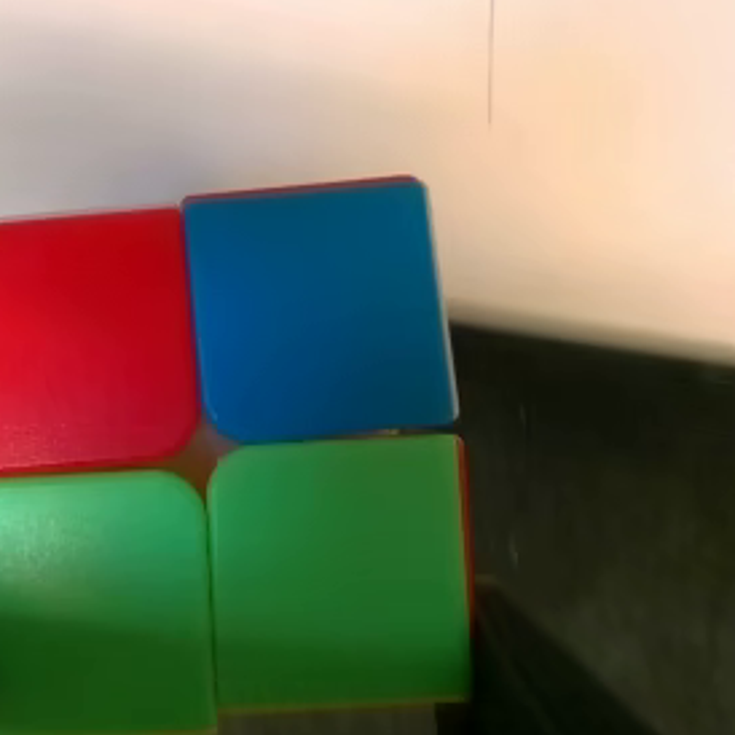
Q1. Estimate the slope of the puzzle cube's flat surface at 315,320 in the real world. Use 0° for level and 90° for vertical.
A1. 14 degrees

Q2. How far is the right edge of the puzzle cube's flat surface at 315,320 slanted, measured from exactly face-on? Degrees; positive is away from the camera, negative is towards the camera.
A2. 6

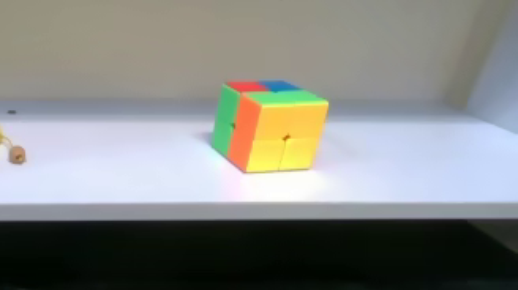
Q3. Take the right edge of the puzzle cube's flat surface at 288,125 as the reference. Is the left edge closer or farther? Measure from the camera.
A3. closer

